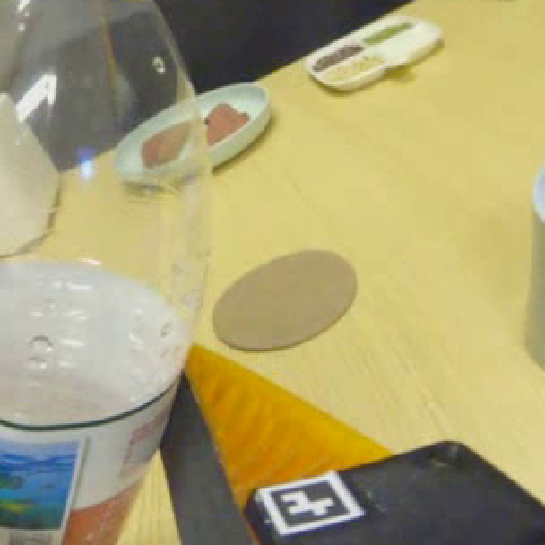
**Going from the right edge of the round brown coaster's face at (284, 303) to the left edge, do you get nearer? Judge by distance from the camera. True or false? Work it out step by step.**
Normal (right, down, forward): x=-0.26, y=-0.74, z=-0.62
Result: False

